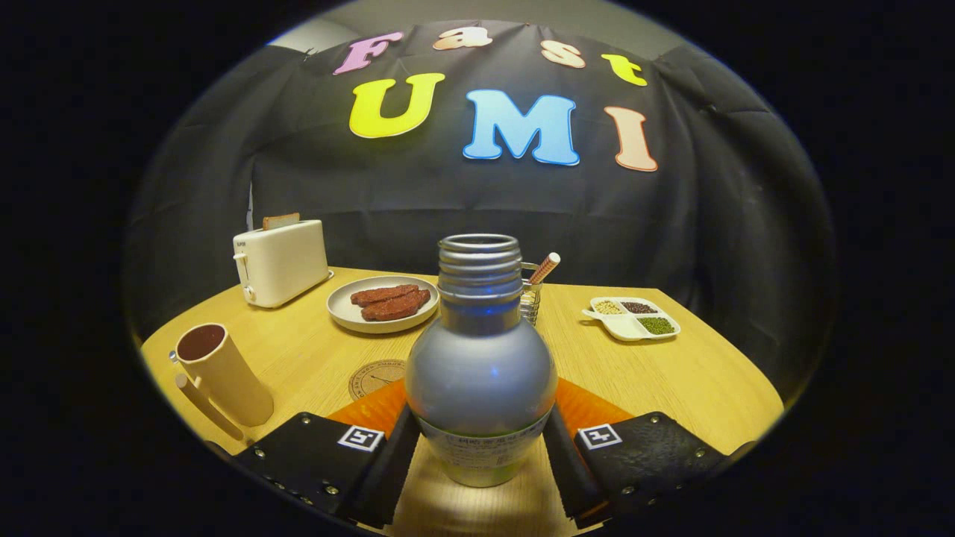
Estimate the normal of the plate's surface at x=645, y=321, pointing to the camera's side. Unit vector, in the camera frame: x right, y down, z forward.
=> x=0.00, y=-0.95, z=-0.31
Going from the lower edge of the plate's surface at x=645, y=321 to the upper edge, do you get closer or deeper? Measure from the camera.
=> Deeper
